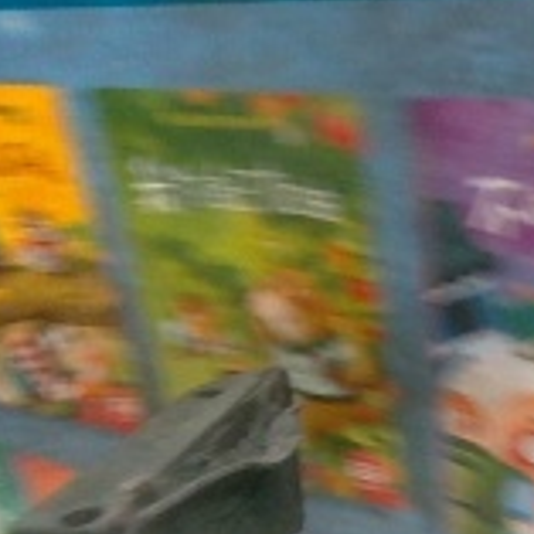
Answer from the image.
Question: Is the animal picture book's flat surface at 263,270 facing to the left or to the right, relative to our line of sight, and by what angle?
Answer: 42 degrees left

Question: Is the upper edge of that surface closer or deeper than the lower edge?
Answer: closer

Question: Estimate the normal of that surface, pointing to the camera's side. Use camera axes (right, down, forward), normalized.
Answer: x=-0.64, y=0.27, z=-0.72

